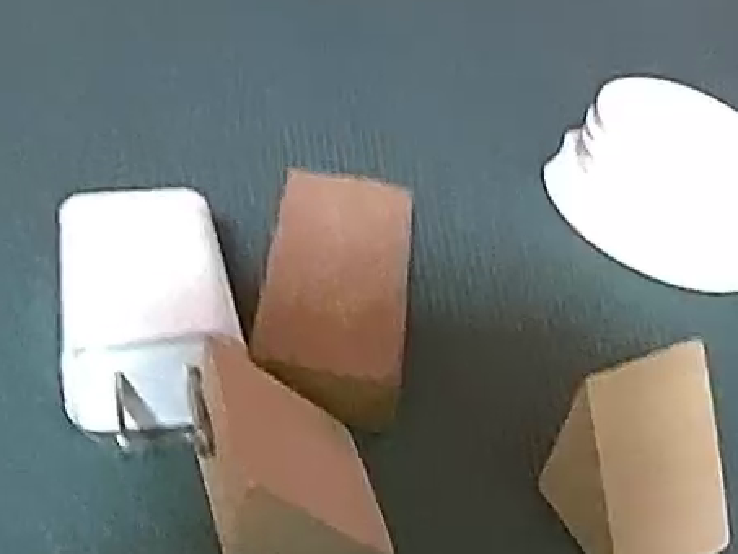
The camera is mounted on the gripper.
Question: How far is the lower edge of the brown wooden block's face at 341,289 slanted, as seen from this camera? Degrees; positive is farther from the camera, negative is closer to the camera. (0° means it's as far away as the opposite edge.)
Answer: -49

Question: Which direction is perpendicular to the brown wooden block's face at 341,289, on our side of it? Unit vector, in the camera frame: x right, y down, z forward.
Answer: (0.18, -0.75, -0.63)

